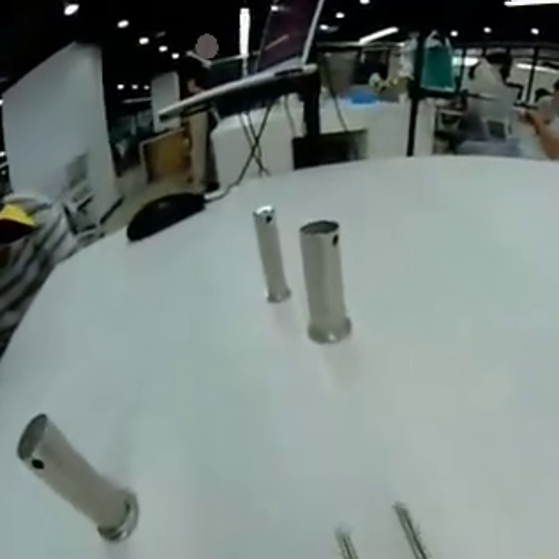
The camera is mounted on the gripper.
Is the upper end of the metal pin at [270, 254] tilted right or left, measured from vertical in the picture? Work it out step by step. Ends: upper [263, 206]; lower [279, 302]
Result: Left.
